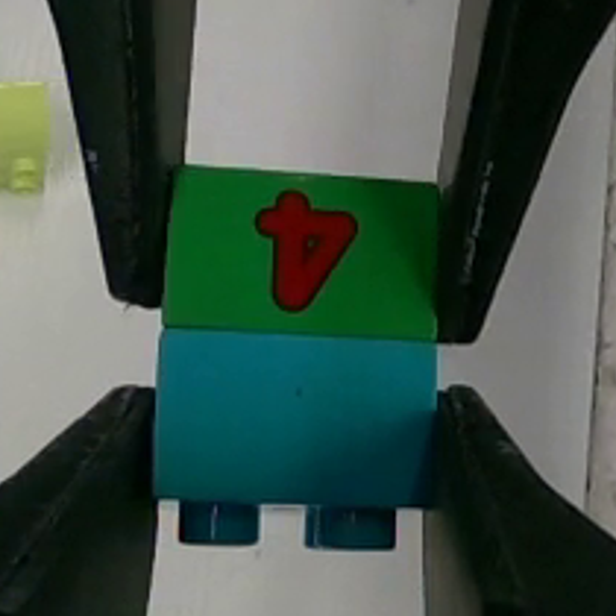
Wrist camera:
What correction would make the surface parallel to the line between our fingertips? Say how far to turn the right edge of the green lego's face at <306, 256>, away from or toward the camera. turn it 7 degrees toward the camera
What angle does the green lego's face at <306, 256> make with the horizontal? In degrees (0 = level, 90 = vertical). 8 degrees
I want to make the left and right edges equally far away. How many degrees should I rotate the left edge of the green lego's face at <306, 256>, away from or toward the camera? turn it 7 degrees away from the camera
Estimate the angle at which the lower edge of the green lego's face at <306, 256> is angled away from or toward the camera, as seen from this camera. 15 degrees toward the camera
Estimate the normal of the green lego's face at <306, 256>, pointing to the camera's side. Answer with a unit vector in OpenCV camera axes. (0.11, -0.22, -0.97)
